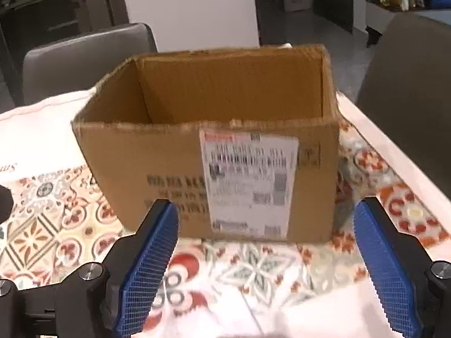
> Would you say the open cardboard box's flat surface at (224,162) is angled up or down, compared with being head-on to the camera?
down
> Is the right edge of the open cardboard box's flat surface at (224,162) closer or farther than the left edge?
closer
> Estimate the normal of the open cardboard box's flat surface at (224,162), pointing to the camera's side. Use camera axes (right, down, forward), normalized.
(-0.19, 0.69, -0.70)
